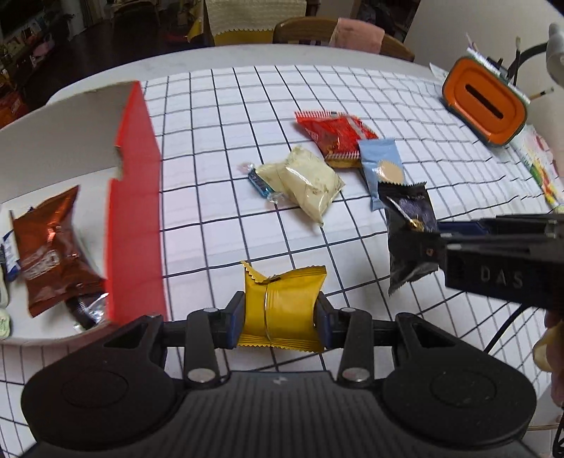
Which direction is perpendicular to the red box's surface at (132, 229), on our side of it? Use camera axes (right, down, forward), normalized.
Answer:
x=0.96, y=-0.16, z=0.23
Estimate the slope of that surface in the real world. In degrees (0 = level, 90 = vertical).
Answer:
90°.
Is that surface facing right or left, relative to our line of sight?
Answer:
Right.
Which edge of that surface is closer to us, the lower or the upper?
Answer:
Lower.
